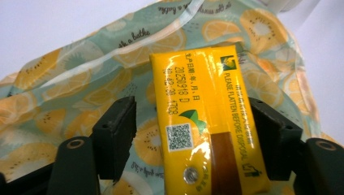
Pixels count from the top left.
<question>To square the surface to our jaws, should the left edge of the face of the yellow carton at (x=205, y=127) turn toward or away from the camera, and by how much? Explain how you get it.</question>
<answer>Normal (right, down, forward): [0.06, -0.20, -0.98]
Line between the fingertips: [1.00, 0.00, 0.00]
Result: turn it 3 degrees away from the camera</answer>
